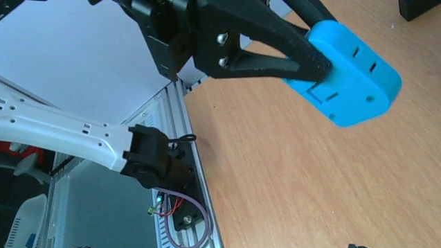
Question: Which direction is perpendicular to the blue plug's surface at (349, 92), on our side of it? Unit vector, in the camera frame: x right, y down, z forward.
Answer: [-0.55, 0.73, -0.41]

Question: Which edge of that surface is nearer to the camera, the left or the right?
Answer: right

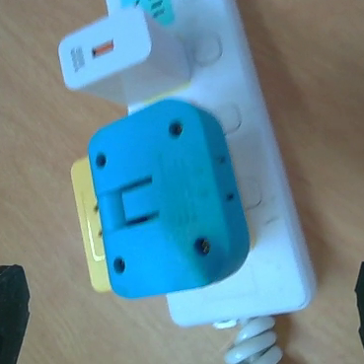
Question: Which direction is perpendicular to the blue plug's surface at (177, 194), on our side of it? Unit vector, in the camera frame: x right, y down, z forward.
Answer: [-0.53, -0.02, -0.85]

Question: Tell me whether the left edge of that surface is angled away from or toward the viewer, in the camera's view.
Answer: away

